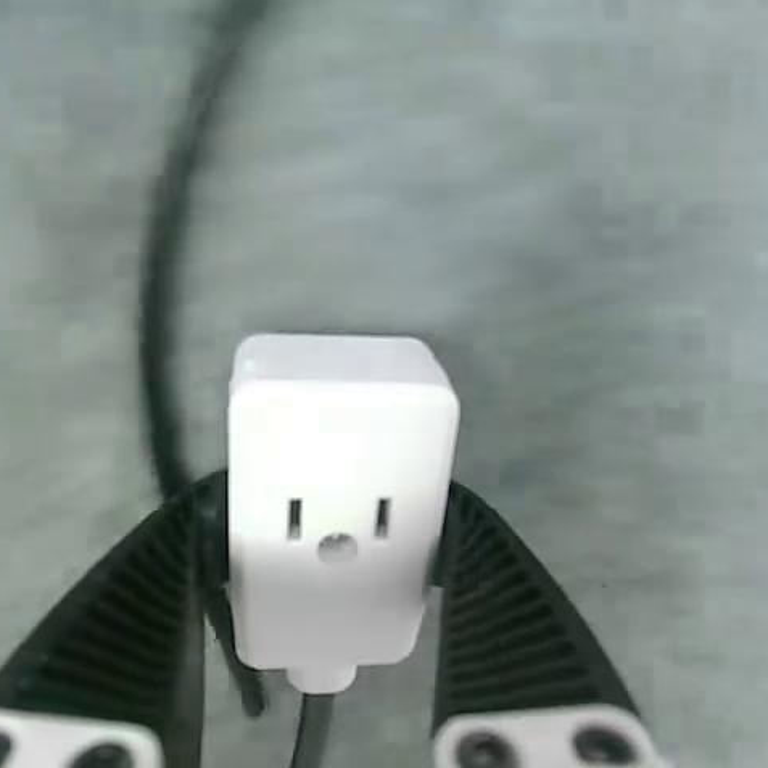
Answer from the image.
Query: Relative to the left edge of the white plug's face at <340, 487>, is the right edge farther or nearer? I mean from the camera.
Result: Farther.
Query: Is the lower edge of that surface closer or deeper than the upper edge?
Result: Deeper.
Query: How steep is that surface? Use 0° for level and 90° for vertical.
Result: 11 deg.
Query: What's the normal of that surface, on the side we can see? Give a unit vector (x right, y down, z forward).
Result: (0.19, 0.45, -0.88)
